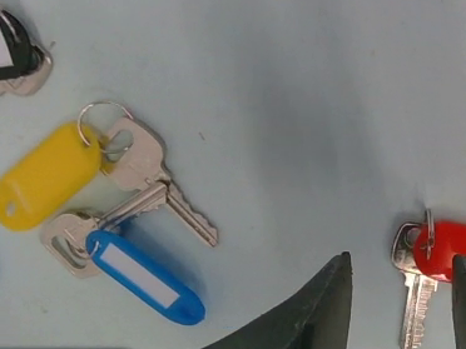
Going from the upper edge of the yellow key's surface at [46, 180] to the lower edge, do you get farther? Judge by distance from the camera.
yes
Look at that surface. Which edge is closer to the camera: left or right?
the right edge
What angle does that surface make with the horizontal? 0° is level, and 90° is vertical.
5 deg
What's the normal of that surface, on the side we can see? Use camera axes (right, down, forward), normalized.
x=-0.39, y=0.13, z=-0.91
